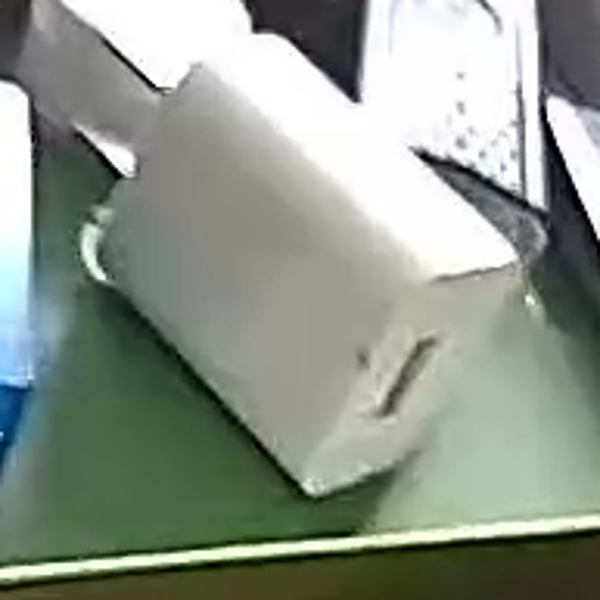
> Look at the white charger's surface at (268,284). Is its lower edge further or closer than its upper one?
Further.
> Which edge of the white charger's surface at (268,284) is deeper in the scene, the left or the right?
The left edge.
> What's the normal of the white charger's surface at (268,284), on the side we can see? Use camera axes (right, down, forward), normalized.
x=-0.64, y=0.16, z=-0.75
